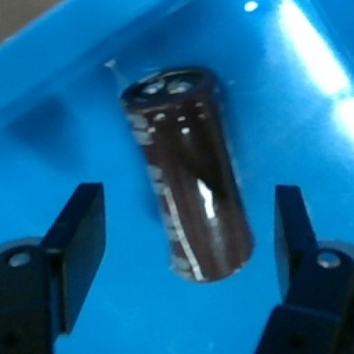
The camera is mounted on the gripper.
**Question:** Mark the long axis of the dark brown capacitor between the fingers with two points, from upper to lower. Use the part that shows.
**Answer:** <163, 71> and <222, 279>

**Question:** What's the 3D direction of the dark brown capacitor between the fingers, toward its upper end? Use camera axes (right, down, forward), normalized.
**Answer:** (-0.26, -0.86, -0.45)

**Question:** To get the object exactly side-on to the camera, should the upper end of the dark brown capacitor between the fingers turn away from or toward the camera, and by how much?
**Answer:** turn it 27 degrees away from the camera

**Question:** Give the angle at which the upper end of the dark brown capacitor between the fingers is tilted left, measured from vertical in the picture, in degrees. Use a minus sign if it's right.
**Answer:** 16

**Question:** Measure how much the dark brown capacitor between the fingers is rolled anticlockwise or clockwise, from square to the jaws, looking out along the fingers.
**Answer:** 13 degrees anticlockwise

